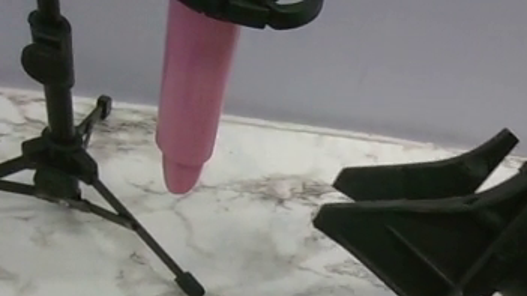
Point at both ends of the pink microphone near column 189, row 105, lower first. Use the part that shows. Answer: column 176, row 193 and column 204, row 10
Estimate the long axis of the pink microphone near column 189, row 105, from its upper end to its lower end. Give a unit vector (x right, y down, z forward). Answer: [-0.24, 0.69, 0.68]
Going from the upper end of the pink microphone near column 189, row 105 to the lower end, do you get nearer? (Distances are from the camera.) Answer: No
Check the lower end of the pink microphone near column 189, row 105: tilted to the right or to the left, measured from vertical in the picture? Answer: To the left
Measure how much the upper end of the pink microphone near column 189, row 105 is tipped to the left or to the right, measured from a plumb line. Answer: 1° to the right
